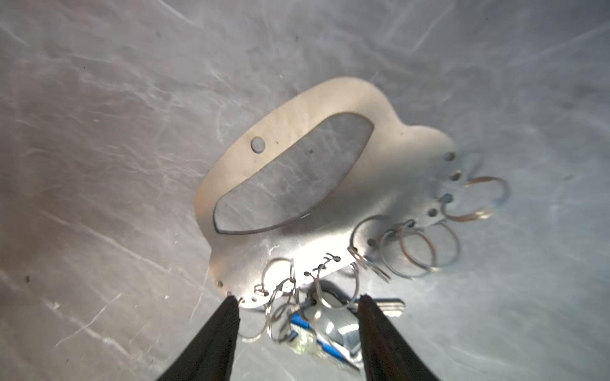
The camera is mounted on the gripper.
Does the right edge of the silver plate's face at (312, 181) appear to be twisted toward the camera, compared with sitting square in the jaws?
Yes
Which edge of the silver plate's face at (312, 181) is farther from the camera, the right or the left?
Left
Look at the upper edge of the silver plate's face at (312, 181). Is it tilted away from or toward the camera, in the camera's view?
Toward
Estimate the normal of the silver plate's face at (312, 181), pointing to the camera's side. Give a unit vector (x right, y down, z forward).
x=-0.22, y=0.26, z=-0.94
